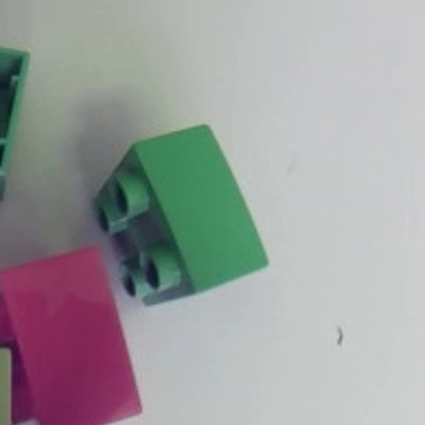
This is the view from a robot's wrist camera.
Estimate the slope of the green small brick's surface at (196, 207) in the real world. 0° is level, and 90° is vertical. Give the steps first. Normal (right, down, forward): [0.42, -0.25, -0.87]
Up: [0.44, -0.26, -0.86]
Result: 1°
